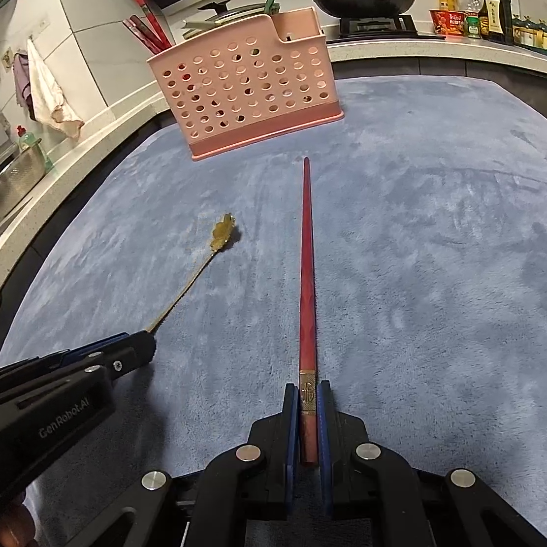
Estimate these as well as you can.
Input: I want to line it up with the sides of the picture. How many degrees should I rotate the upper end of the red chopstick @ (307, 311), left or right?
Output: 0 degrees
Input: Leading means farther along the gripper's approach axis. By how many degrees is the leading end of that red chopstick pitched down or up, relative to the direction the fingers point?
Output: up by 40 degrees
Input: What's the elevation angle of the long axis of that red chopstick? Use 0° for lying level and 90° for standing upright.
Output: 2 degrees
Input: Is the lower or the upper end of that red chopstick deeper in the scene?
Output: the upper end
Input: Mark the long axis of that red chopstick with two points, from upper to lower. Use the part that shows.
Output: (306, 158) and (308, 465)
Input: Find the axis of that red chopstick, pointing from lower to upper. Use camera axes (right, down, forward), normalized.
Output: [0.07, -0.72, 0.69]
